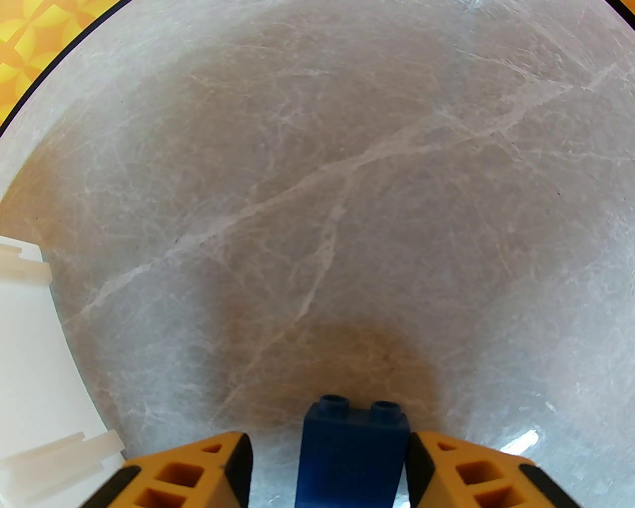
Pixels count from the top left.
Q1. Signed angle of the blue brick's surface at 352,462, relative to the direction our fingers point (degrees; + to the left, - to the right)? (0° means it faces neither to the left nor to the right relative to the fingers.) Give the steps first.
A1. Normal (right, down, forward): (-0.09, -0.14, -0.99)
Fingers: (0.01, -0.41, 0.91)
Result: 5

